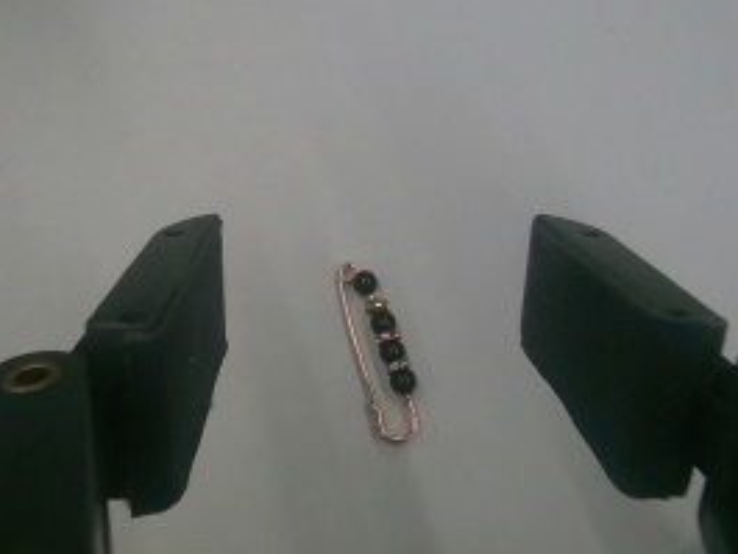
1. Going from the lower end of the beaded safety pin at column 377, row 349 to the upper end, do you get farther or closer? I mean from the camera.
Farther.
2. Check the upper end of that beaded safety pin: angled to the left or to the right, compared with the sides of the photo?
Left.
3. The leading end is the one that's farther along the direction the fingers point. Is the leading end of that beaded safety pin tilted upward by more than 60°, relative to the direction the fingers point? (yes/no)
No.
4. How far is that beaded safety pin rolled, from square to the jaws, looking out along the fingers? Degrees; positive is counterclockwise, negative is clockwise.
19
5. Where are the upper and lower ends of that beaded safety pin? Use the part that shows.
column 351, row 261 and column 404, row 442
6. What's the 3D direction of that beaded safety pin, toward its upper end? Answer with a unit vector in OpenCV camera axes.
[-0.28, -0.91, 0.29]
